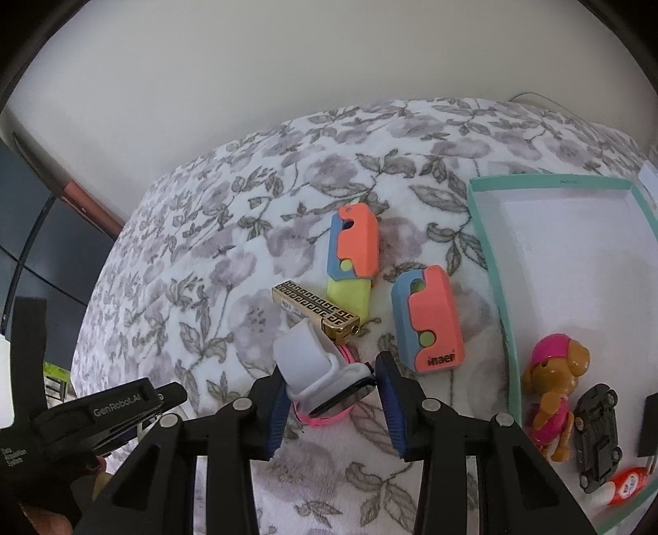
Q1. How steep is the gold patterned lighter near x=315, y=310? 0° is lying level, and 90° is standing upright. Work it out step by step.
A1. Ends: left x=274, y=285; right x=357, y=334
Axis, right to left (right, down, forward): x=-0.69, y=-0.27, z=0.68
Up: x=-0.36, y=-0.49, z=-0.80
Result: 9°

